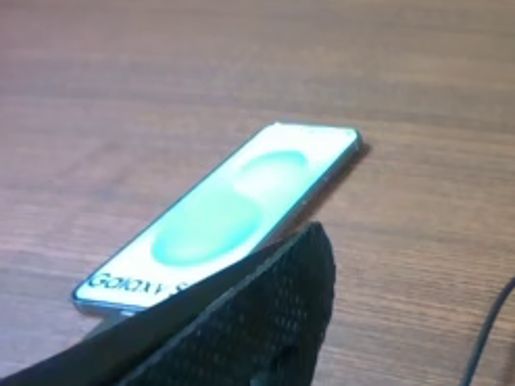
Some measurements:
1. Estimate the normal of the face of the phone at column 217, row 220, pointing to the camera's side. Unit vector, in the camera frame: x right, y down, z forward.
[-0.28, -0.79, -0.55]
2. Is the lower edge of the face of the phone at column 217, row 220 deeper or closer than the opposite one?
closer
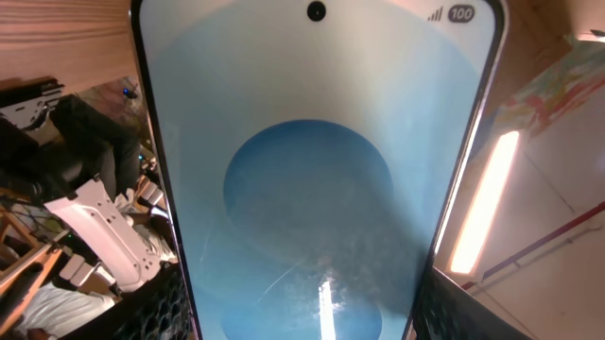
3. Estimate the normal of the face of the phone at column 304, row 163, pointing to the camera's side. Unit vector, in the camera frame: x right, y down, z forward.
[-0.03, 0.43, -0.90]
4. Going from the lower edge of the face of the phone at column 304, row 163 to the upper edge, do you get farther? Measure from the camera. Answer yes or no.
no
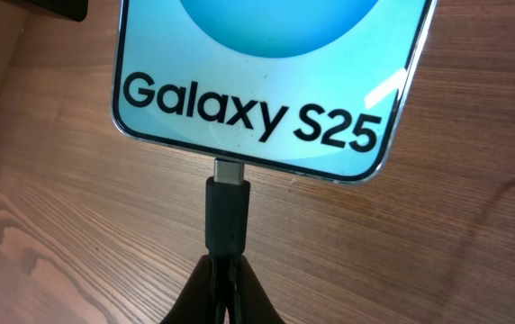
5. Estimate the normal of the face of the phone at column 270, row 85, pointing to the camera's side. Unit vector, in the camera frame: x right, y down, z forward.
[-0.06, 0.14, -0.99]
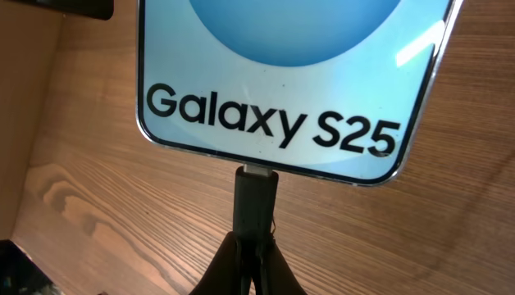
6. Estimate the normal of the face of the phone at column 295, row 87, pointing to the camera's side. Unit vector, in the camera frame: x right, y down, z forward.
[-0.19, 0.26, -0.95]
